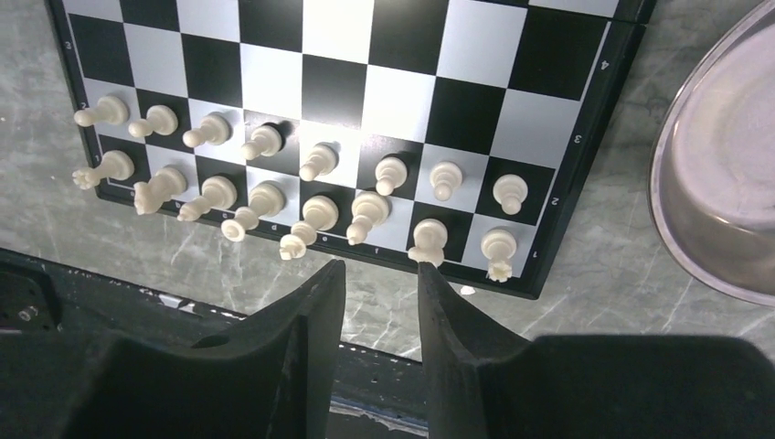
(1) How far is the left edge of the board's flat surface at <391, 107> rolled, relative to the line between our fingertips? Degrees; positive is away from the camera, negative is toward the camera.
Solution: 11
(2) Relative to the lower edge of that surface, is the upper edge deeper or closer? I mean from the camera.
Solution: closer
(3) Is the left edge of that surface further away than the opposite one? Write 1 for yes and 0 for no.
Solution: 1
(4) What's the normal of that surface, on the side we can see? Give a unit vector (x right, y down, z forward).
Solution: x=-0.21, y=0.46, z=-0.86
